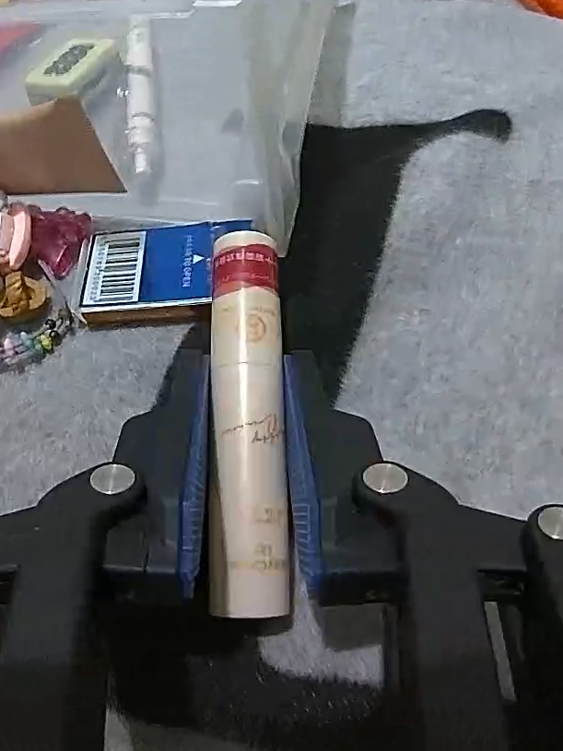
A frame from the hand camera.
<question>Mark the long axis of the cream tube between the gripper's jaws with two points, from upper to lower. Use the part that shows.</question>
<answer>(245,231) and (249,617)</answer>
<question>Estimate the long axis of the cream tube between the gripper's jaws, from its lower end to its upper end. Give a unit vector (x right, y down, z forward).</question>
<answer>x=-0.04, y=-0.95, z=0.32</answer>
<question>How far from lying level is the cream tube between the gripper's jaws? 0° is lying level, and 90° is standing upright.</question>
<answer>10°</answer>
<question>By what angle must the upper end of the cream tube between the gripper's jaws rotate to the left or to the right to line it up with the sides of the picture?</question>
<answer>Turn it 1° right</answer>
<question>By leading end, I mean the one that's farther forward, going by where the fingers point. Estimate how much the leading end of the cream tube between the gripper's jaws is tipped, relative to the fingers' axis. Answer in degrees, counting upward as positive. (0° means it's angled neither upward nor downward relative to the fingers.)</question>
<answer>42</answer>
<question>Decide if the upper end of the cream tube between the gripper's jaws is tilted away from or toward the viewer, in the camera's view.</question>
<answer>Away</answer>
